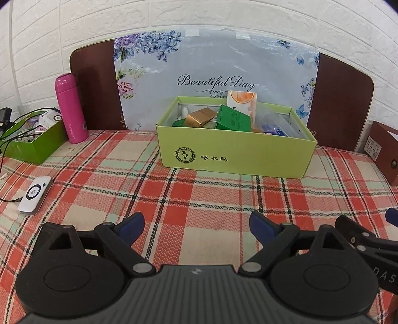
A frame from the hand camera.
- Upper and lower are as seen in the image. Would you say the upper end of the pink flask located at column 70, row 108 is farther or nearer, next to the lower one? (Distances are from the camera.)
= Nearer
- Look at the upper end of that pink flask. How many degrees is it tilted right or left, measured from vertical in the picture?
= Left by 12°
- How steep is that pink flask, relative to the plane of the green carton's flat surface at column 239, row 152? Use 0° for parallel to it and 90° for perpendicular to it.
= 5°
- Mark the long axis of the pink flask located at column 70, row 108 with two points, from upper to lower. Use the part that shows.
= column 64, row 73 and column 79, row 142
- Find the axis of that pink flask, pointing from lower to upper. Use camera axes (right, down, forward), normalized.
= x=0.02, y=-0.83, z=-0.56
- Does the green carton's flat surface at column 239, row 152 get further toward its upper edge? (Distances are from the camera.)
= No
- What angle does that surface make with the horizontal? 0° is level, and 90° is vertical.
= 90°
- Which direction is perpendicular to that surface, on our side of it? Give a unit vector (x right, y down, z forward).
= x=-0.13, y=0.63, z=-0.77
